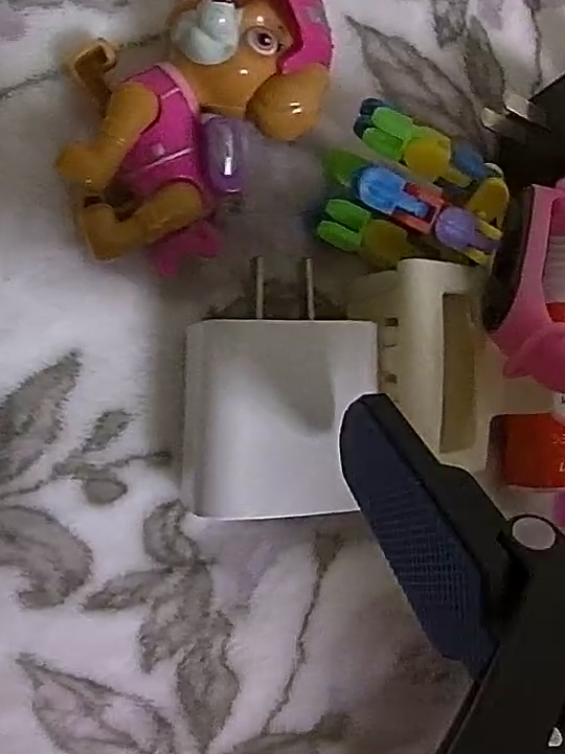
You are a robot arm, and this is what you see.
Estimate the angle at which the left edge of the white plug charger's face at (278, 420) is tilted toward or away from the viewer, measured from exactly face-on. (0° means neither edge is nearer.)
toward the viewer by 18°

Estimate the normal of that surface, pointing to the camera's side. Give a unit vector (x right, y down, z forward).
x=0.31, y=0.01, z=-0.95

